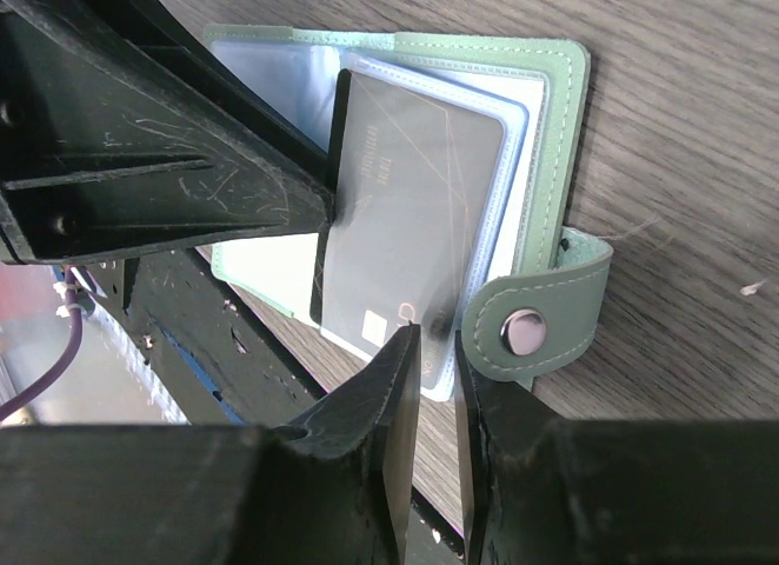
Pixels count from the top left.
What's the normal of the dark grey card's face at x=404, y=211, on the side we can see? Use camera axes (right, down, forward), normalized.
x=-0.63, y=0.23, z=-0.75
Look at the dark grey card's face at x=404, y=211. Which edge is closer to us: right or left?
right
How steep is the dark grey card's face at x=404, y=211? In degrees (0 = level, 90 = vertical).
5 deg
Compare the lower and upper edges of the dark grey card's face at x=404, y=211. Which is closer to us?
upper
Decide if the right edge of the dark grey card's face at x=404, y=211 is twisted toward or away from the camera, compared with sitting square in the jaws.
toward
